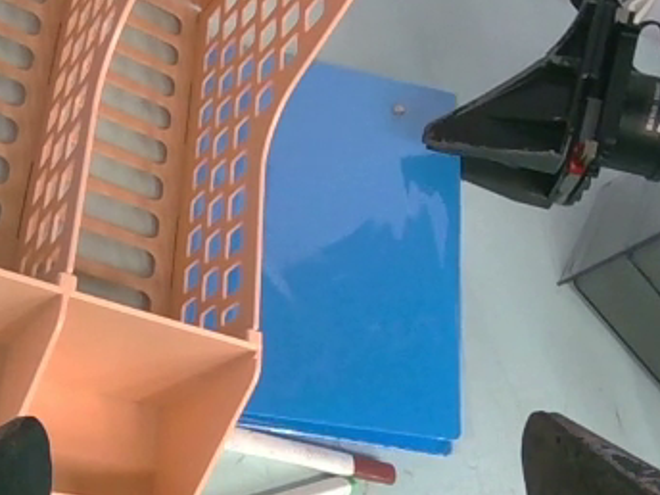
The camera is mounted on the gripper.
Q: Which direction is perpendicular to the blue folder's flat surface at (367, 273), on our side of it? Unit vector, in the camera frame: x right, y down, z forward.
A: x=0.41, y=-0.41, z=-0.81
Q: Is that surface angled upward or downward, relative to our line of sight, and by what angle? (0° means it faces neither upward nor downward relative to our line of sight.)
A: 25 deg up.
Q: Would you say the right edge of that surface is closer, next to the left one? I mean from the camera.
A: No.
